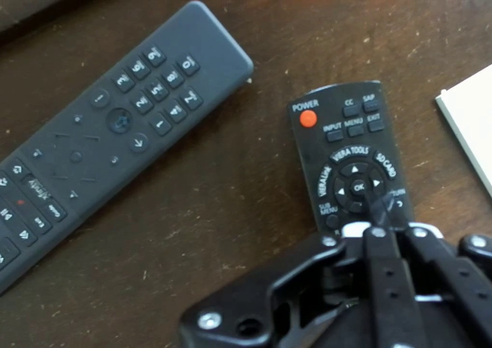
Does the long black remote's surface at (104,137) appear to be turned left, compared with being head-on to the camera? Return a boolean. True
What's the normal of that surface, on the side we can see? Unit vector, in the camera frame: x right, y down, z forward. [-0.15, 0.01, -0.99]
